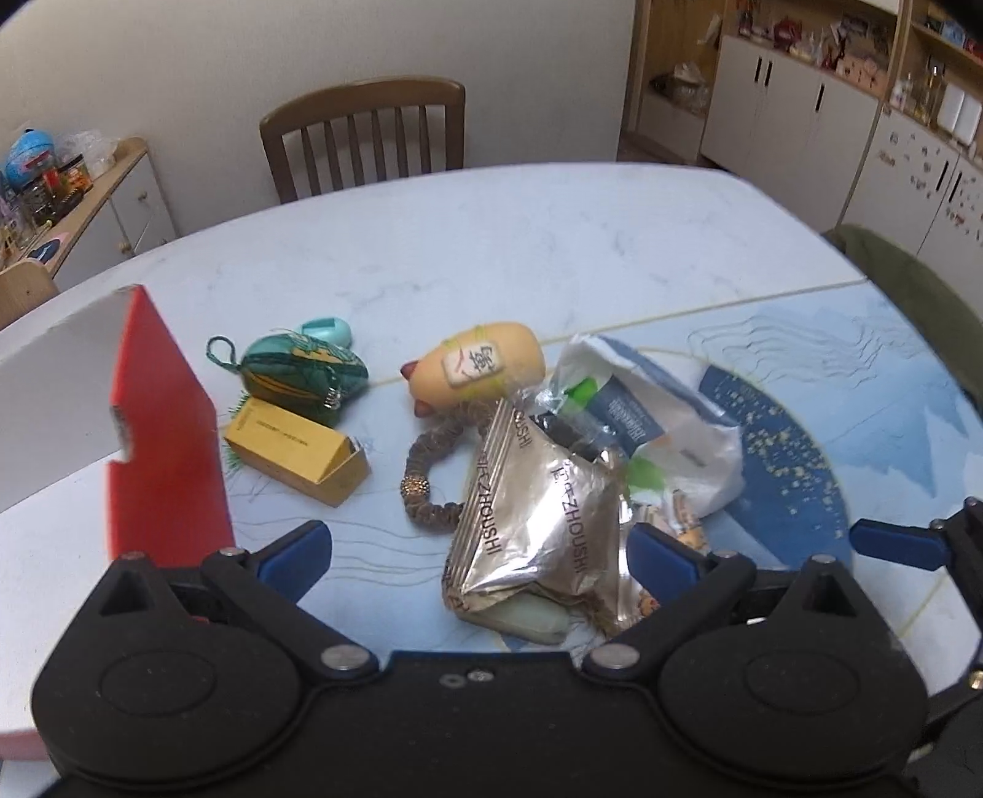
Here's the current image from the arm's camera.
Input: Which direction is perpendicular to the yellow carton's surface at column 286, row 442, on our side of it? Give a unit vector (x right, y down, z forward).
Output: x=0.02, y=-0.58, z=-0.82
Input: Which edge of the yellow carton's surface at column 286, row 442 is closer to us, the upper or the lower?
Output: Lower.
